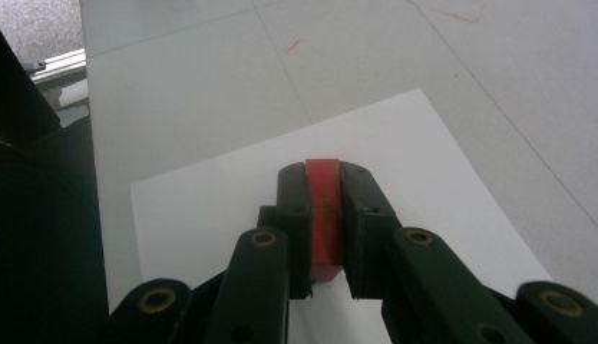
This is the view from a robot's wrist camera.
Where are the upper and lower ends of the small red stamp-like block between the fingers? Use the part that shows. (323, 159) and (329, 281)
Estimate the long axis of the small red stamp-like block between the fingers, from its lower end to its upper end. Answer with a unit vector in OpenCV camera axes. (0.00, -0.86, 0.50)
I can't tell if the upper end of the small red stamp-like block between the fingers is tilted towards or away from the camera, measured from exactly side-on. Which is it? away from the camera
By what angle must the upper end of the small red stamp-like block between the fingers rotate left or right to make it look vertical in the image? turn it 3 deg right
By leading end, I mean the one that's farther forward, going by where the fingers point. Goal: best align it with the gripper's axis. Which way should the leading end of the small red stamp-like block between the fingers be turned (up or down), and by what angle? turn it 43 deg down
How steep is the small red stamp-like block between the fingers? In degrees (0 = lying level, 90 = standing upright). 4 deg
